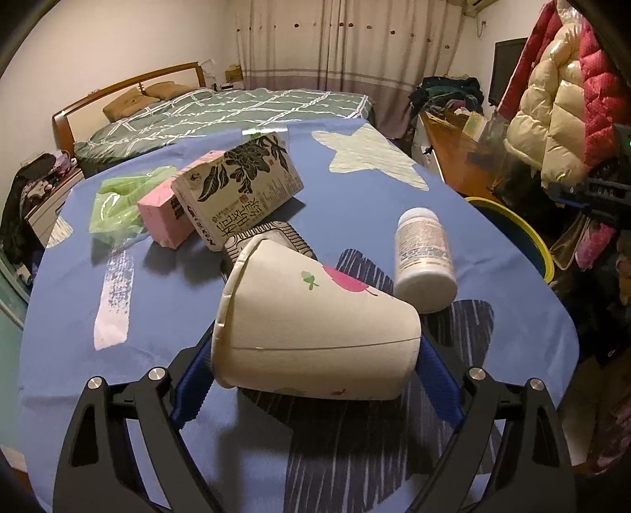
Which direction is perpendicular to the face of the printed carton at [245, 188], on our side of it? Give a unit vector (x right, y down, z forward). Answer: x=0.73, y=-0.07, z=-0.68
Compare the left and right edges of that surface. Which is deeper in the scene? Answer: the right edge
